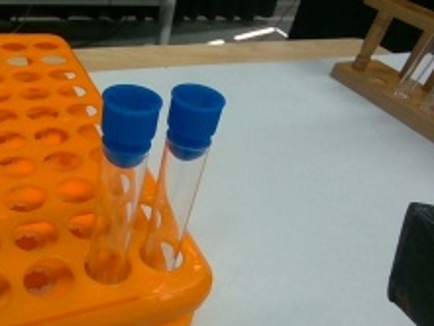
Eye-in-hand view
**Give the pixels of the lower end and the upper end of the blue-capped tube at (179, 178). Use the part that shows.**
(157, 268) and (201, 85)

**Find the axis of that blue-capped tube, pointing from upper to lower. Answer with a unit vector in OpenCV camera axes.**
[-0.24, 0.79, 0.56]

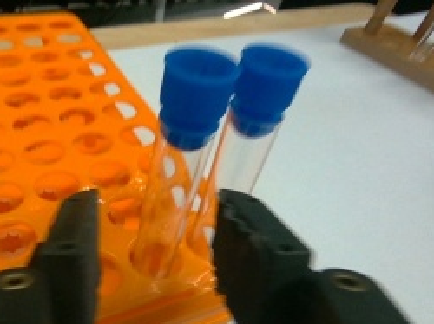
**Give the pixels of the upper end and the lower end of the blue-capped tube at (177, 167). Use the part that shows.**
(207, 48) and (148, 276)

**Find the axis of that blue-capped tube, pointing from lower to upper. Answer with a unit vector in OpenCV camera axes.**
[0.25, -0.74, -0.62]

